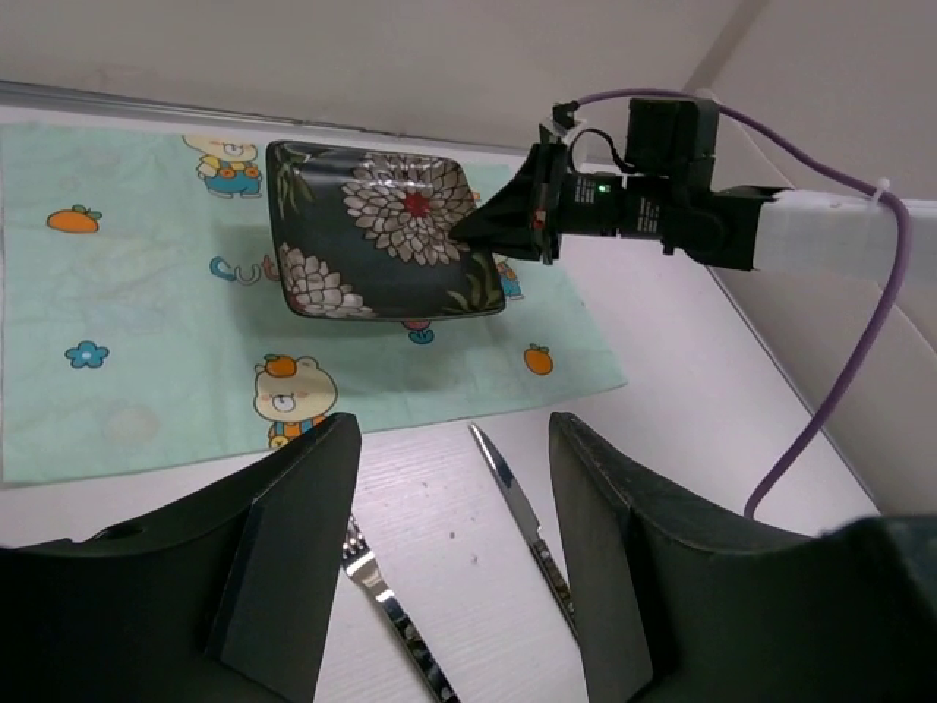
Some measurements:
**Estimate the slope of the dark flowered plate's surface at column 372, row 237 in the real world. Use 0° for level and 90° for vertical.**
8 degrees

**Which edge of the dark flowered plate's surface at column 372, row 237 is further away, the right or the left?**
right

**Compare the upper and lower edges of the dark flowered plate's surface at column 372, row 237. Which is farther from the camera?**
upper

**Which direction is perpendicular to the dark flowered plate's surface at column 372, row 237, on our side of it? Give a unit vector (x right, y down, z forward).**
[0.44, -0.44, -0.78]

